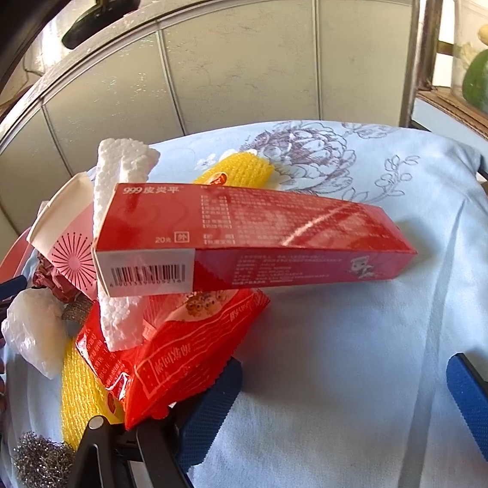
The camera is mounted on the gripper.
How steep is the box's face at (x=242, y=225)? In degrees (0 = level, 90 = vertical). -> 30°.
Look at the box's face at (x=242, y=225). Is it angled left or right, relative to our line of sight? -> Right.
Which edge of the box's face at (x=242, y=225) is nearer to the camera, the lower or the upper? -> Lower.
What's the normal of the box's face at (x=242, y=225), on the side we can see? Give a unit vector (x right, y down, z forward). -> [0.20, -0.74, -0.65]
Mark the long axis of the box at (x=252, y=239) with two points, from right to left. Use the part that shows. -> (x=416, y=248) and (x=93, y=241)
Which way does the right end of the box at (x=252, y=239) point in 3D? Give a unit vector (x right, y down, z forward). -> [0.96, 0.02, 0.27]
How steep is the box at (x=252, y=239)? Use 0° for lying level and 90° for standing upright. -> 30°.
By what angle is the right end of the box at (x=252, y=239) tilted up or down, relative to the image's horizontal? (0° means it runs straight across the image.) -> Down by 1°.
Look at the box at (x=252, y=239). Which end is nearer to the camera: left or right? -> Left.
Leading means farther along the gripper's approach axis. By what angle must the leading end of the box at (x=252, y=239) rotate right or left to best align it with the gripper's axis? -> Turn it left by 53°.
